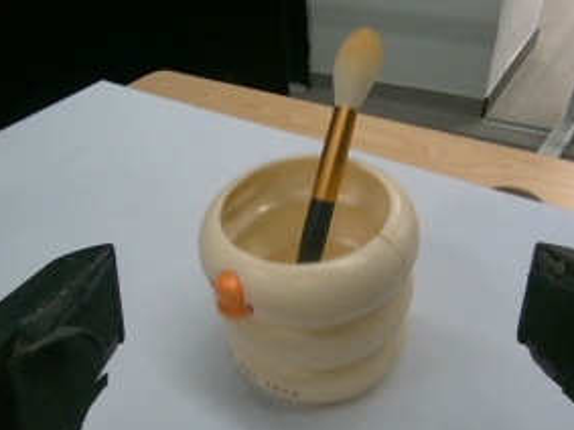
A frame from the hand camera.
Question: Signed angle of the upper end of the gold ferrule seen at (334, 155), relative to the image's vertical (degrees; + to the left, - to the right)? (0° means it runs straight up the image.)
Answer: -15

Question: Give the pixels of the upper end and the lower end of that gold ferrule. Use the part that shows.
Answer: (346, 107) and (322, 200)

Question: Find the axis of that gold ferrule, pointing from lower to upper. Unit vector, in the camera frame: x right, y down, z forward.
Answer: (0.23, -0.96, -0.17)

